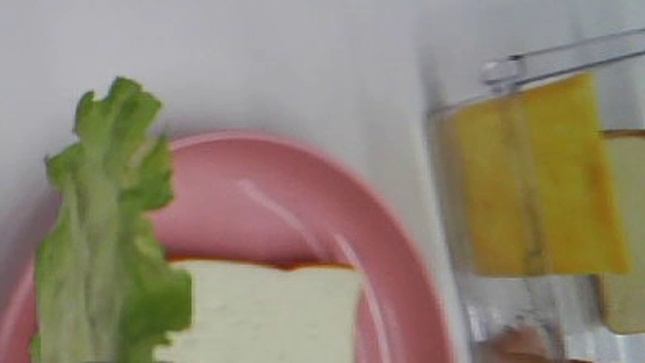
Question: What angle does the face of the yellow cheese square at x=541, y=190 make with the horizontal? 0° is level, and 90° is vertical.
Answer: 83 degrees

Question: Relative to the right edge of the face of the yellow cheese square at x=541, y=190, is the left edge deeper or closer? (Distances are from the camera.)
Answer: deeper

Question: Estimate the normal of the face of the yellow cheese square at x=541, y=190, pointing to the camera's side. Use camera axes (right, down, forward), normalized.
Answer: x=-0.79, y=0.17, z=-0.59

